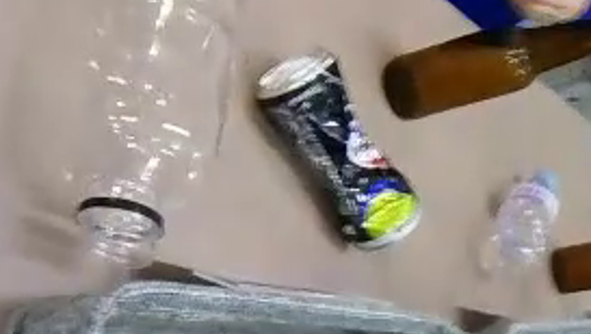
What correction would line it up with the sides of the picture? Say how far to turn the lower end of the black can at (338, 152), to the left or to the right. Turn it left by 33°
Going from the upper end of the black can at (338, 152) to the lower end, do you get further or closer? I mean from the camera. Further
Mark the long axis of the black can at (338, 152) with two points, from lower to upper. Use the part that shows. (397, 241) and (281, 61)
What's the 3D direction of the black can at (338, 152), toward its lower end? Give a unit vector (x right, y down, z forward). [0.53, 0.75, 0.40]
